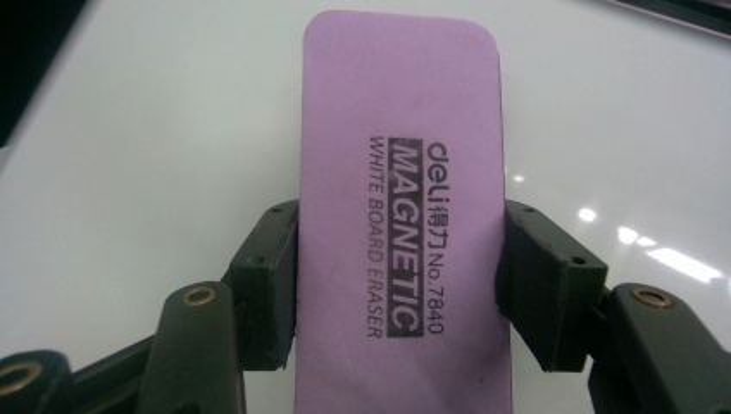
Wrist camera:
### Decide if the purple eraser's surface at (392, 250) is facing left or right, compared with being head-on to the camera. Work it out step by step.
Normal (right, down, forward): [0.11, -0.10, -0.99]
Result: Right

